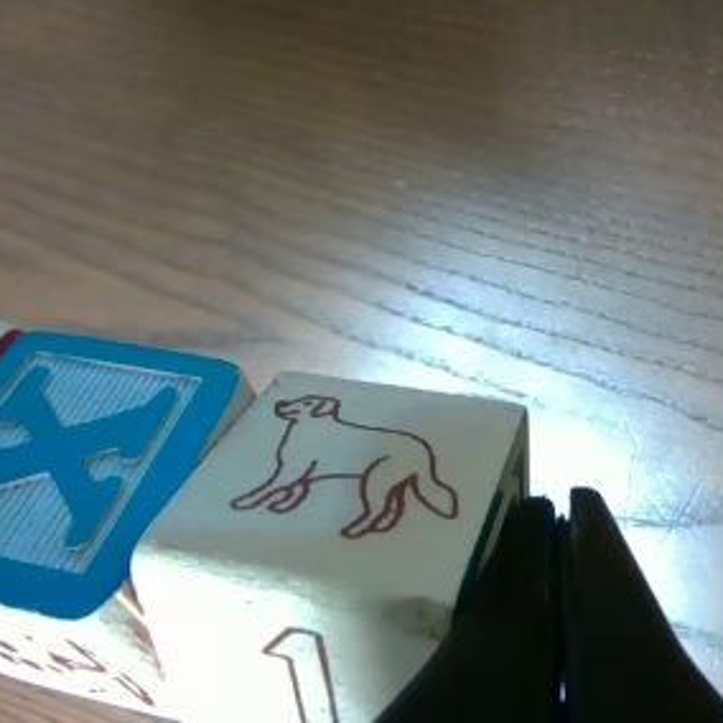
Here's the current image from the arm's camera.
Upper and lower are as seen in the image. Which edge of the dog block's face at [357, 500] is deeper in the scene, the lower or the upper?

upper

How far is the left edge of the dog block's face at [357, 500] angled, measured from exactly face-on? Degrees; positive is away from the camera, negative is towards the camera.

10

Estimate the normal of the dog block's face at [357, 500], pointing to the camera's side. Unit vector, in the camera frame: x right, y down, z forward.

(-0.11, -0.80, -0.59)

